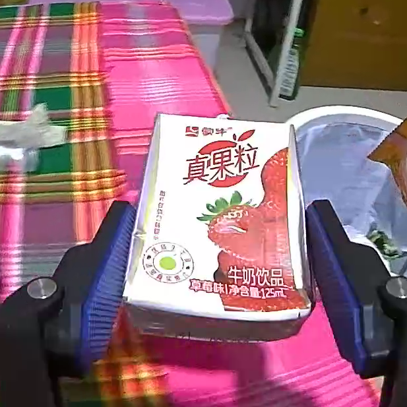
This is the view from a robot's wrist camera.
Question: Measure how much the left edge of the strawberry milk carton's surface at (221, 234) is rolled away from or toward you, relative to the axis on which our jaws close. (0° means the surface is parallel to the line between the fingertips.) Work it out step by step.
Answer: Normal (right, down, forward): x=0.03, y=-0.57, z=-0.82
Line between the fingertips: x=1.00, y=0.01, z=-0.03
Result: 3° toward

